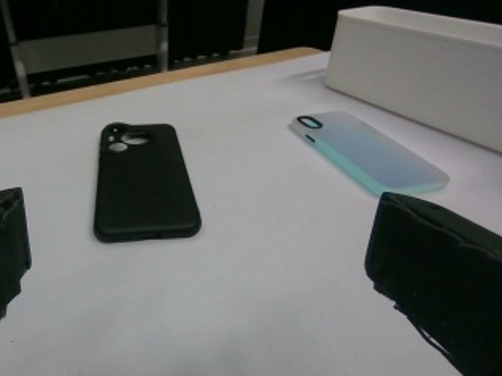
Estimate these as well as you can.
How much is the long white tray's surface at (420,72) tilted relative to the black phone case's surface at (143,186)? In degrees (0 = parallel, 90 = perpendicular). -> 86°
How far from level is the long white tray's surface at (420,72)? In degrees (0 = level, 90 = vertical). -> 87°
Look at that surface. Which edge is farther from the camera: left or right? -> the left edge
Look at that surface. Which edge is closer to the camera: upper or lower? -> the upper edge
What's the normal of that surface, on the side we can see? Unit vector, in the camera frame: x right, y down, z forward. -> [-0.74, 0.35, -0.58]
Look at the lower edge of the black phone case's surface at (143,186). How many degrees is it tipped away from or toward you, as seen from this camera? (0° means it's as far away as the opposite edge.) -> 53° toward me
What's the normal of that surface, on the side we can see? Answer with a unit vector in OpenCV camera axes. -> [0.16, -0.79, -0.59]
